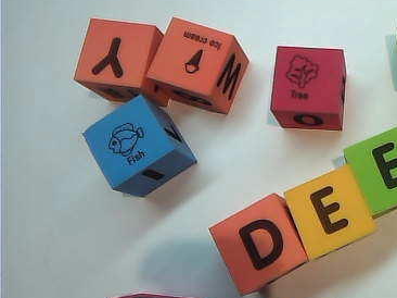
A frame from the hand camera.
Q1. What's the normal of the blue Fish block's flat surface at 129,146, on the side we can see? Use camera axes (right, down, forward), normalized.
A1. [-0.32, -0.19, -0.93]

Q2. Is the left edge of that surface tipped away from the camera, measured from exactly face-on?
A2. Yes

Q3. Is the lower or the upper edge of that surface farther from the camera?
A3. The upper edge

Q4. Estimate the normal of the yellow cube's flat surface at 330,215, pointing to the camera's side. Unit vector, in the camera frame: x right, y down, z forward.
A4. [-0.31, -0.21, -0.93]

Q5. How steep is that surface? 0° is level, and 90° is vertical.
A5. 0 degrees

